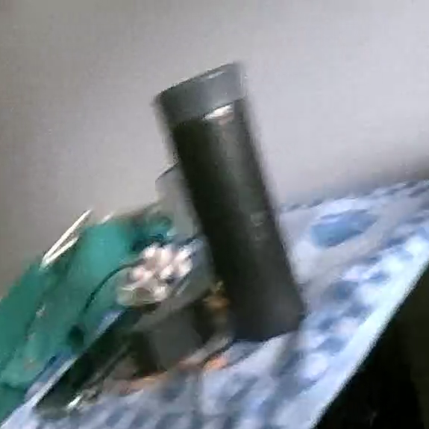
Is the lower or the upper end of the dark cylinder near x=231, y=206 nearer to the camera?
upper
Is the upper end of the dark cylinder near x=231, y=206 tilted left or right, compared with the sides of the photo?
left
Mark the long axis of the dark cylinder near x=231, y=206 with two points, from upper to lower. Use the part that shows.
x=195, y=76 and x=279, y=336
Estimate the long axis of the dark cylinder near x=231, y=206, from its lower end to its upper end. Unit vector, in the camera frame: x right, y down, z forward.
(-0.37, -0.91, -0.19)
